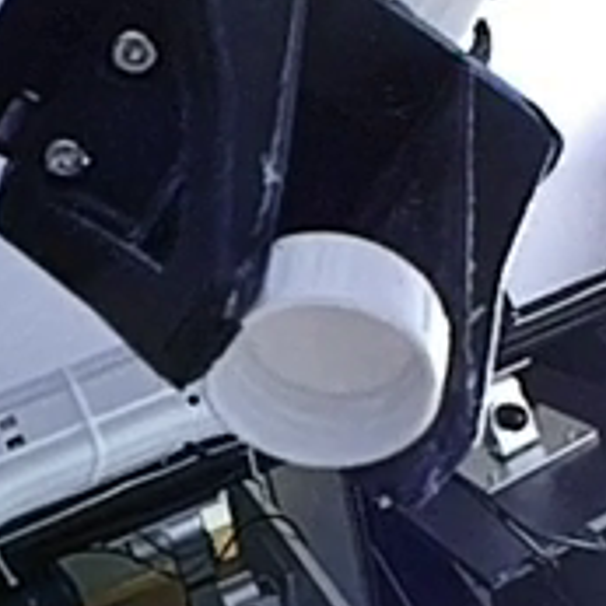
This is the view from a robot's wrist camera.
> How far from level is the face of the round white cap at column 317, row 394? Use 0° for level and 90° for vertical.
59 deg
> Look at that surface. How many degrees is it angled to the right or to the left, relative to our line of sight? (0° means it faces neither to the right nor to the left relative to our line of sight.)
left by 10 deg
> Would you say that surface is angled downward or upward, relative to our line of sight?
down
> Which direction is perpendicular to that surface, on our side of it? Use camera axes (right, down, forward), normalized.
(-0.13, 0.67, -0.73)
